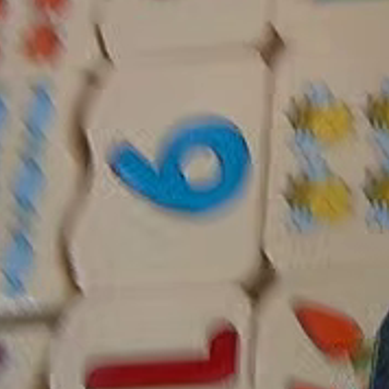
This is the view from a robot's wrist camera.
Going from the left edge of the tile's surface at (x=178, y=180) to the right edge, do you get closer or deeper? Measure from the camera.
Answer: closer
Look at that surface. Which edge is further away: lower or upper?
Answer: upper
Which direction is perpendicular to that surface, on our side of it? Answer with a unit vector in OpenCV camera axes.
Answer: [-0.37, -0.28, -0.89]
